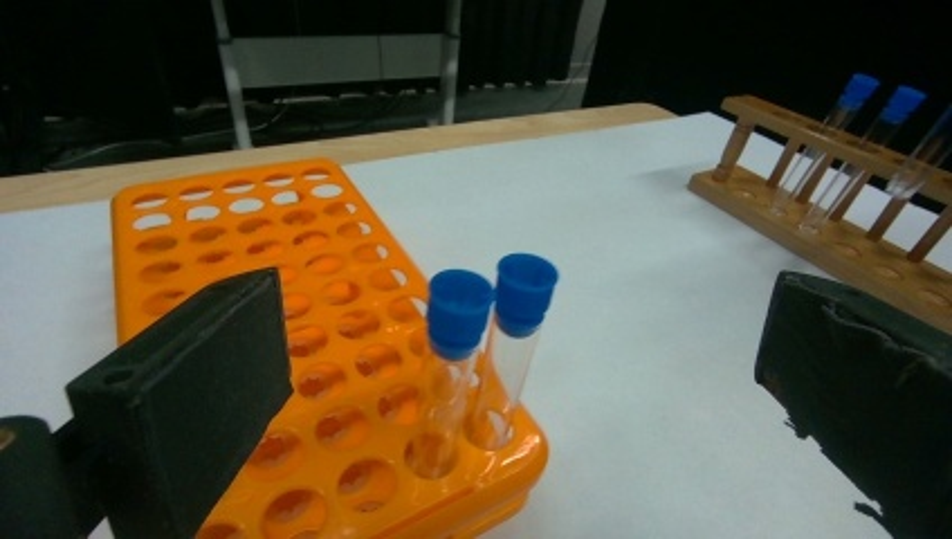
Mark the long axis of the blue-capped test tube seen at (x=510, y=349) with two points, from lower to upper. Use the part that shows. (x=483, y=449) and (x=535, y=255)
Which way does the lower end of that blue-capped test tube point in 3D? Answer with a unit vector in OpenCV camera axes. [-0.14, 0.78, 0.61]
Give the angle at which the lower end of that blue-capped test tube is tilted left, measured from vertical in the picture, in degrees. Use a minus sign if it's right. 15
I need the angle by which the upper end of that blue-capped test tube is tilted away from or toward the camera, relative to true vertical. 0 deg
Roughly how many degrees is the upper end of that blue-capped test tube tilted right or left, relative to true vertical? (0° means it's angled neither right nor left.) right by 1 deg
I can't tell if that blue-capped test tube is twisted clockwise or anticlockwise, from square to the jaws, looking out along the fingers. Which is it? clockwise
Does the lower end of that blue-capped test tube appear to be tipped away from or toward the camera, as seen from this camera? away from the camera
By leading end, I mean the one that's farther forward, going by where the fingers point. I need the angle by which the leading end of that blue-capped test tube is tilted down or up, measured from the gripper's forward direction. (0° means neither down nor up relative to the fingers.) down by 70 deg
